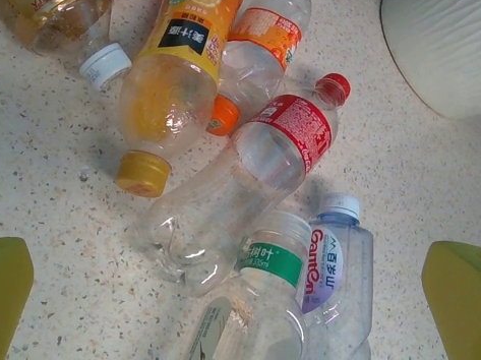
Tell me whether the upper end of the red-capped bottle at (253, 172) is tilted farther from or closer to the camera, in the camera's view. Farther.
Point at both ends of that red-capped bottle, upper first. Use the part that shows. (343, 77) and (160, 269)
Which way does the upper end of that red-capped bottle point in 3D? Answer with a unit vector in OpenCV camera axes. [0.59, -0.61, 0.53]
